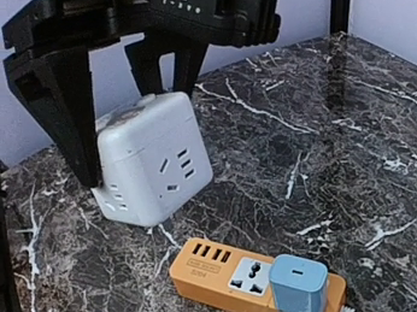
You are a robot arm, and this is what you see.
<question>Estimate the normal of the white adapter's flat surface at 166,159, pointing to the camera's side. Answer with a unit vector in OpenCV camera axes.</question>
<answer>(0.69, 0.03, -0.72)</answer>
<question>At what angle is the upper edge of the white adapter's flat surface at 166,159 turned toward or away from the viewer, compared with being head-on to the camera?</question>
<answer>Toward the viewer by 2°</answer>
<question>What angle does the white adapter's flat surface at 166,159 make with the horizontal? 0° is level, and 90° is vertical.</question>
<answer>75°</answer>
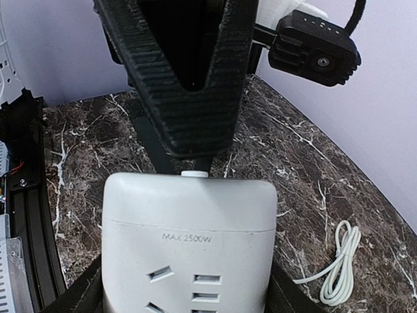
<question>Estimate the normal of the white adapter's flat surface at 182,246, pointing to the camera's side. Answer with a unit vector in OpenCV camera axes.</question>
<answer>(0.06, -0.06, -1.00)</answer>
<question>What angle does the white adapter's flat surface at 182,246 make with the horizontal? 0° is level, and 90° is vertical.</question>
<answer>41°</answer>
